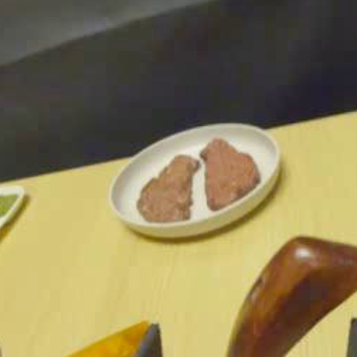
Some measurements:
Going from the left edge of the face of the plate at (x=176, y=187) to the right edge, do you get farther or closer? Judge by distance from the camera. closer
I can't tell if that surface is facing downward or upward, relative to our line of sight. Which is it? upward
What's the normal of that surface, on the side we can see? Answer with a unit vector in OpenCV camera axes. (-0.38, -0.76, -0.53)
